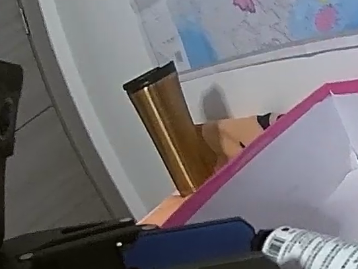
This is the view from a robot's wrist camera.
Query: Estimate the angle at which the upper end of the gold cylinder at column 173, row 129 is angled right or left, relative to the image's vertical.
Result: left by 25 deg
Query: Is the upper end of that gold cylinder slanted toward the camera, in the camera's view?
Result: yes
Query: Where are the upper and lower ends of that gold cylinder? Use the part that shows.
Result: column 147, row 71 and column 202, row 186
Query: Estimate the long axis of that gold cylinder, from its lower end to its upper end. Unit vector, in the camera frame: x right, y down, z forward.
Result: [-0.45, -0.84, -0.29]
